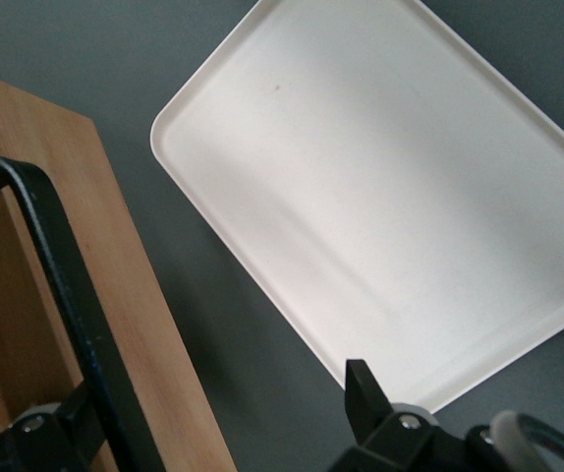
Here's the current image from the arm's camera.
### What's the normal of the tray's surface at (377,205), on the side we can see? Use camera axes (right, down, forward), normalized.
[-0.23, 0.05, -0.97]

